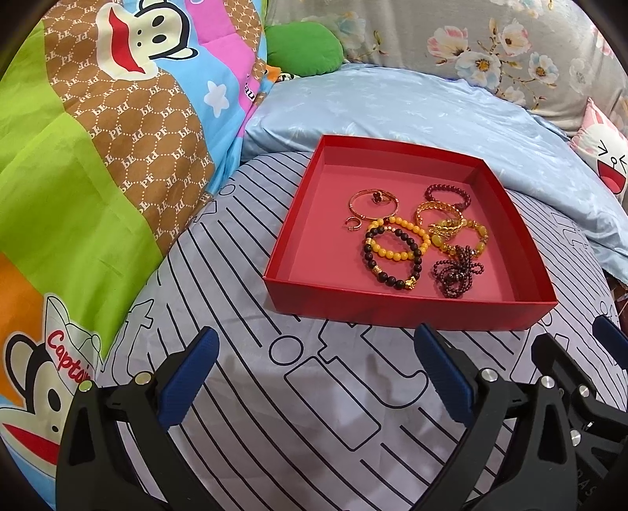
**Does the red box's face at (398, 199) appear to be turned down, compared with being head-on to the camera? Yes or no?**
No

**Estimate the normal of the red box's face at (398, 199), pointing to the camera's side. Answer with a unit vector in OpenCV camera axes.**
x=-0.05, y=-0.64, z=-0.77

